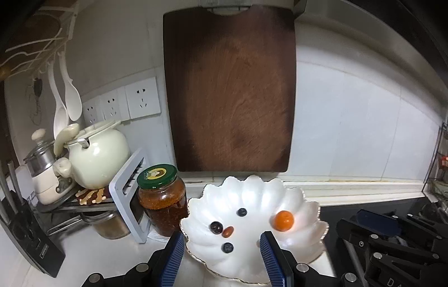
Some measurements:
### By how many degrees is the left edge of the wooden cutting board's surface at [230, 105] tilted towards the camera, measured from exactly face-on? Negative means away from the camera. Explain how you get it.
Normal (right, down, forward): x=-0.06, y=0.33, z=-0.94
Result: -1

